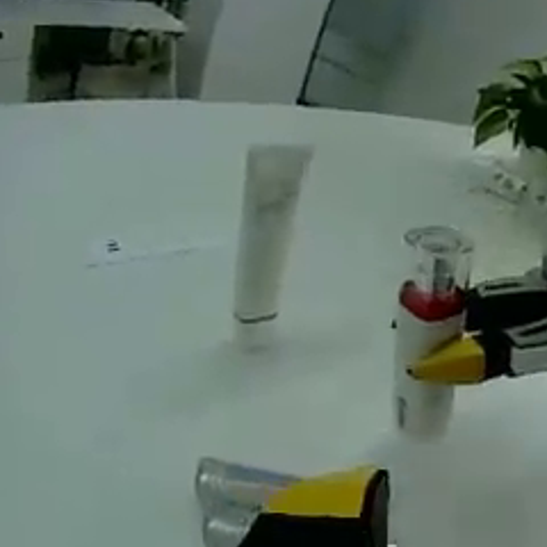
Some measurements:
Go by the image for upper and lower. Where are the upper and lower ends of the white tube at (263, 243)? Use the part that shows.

(282, 141) and (252, 347)

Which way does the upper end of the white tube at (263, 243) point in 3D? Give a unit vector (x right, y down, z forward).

x=0.13, y=-0.85, z=-0.52

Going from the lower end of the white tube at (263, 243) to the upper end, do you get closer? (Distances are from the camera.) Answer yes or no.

Yes

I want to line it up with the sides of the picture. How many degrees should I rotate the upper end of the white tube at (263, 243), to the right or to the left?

Turn it left by 8°

